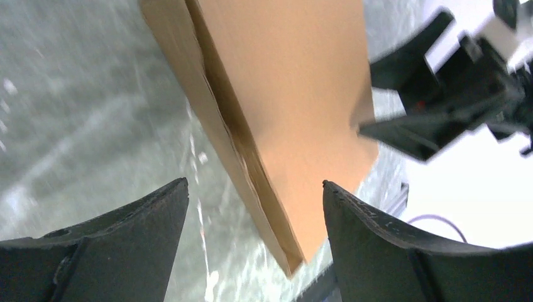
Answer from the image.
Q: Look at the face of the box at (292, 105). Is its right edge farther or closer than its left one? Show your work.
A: Normal (right, down, forward): x=0.72, y=0.17, z=-0.67
Result: farther
